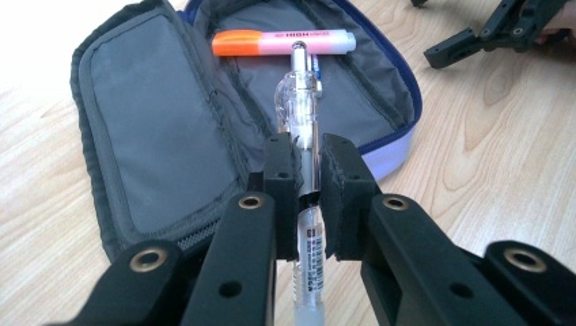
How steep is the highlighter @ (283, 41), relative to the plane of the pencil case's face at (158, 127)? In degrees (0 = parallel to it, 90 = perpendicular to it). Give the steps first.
Ends: right (355, 40); left (211, 43)
Axis, left to right (right, down, forward): (1.00, -0.03, 0.01)
Other normal: (-0.17, -0.32, -0.93)
Result: 10°
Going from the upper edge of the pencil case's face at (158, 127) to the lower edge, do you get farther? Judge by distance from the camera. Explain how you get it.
Normal (right, down, forward): (-0.17, -0.32, -0.93)
Result: no
